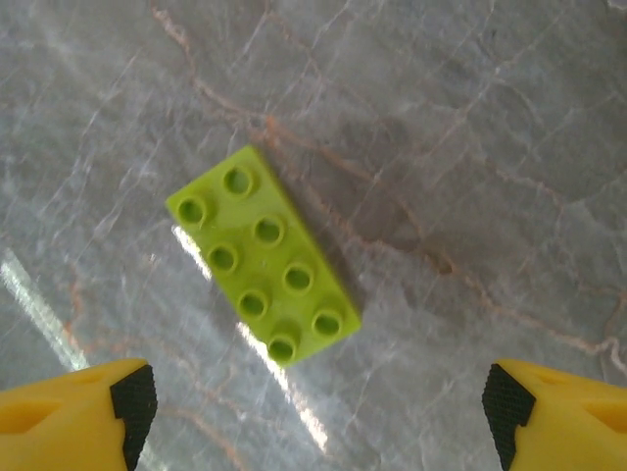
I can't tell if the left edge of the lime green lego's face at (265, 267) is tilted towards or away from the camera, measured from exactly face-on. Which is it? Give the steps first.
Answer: Normal (right, down, forward): [-0.08, 0.18, -0.98]
Result: away from the camera
